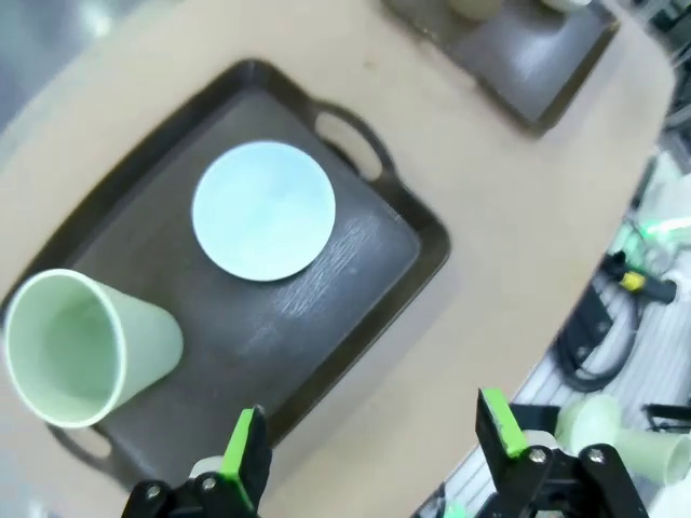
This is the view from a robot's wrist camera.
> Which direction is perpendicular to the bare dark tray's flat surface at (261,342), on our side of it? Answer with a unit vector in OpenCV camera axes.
(0.15, -0.15, -0.98)
